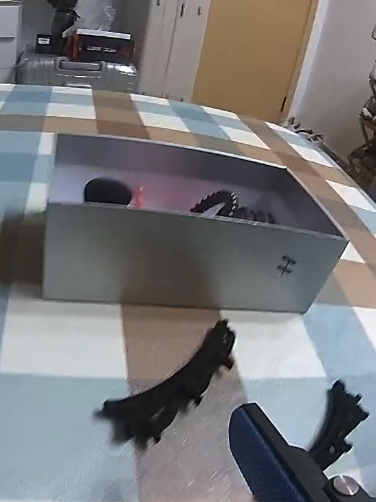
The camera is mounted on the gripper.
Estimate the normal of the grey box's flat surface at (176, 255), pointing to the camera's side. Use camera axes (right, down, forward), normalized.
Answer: (0.23, 0.61, -0.76)
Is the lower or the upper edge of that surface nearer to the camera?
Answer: Upper
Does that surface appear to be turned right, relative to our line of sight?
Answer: Yes
